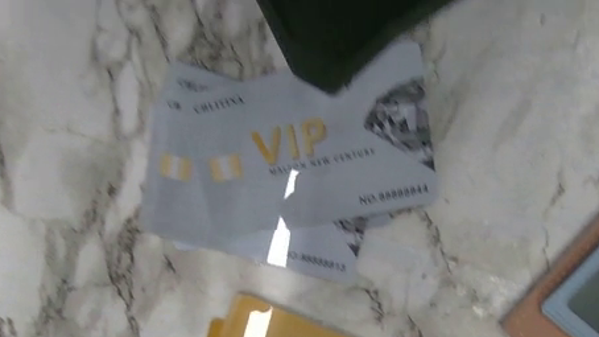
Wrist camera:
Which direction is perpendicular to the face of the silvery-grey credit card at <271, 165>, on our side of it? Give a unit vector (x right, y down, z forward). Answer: x=-0.12, y=0.03, z=-0.99
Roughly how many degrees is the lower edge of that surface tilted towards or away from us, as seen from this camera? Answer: 1° away
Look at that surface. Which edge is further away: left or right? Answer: left
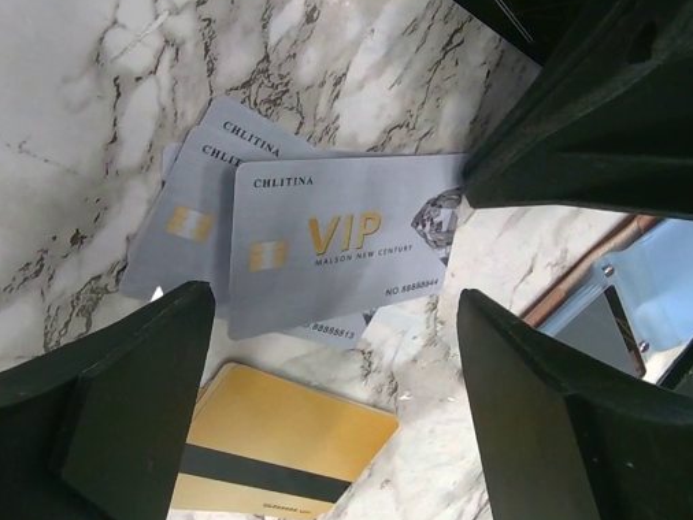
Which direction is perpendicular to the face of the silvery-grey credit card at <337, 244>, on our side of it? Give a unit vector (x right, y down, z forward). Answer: x=0.41, y=0.46, z=-0.79
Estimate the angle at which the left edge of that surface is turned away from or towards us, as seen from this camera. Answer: 26° towards
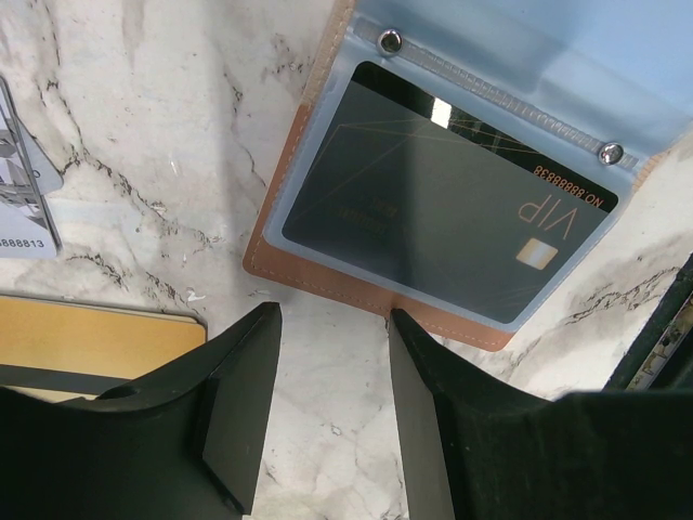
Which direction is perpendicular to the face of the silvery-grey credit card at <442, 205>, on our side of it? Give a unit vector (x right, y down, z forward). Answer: x=0.02, y=0.54, z=-0.84
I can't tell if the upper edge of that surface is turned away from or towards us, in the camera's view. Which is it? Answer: towards
